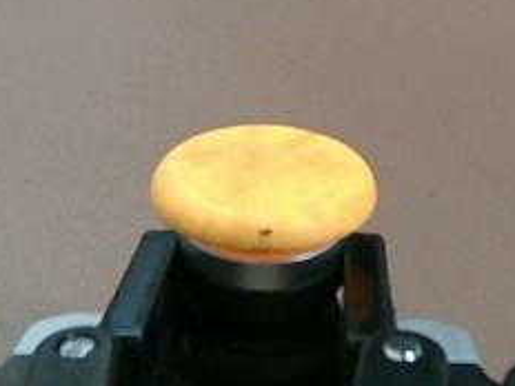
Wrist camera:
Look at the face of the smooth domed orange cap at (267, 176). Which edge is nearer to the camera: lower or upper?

the lower edge

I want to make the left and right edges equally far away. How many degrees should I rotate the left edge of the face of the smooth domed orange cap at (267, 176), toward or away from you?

turn it away from me by 6°

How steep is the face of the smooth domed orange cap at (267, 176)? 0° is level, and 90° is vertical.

7°

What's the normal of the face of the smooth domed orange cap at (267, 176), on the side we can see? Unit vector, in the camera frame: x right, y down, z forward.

(0.05, -0.84, -0.54)

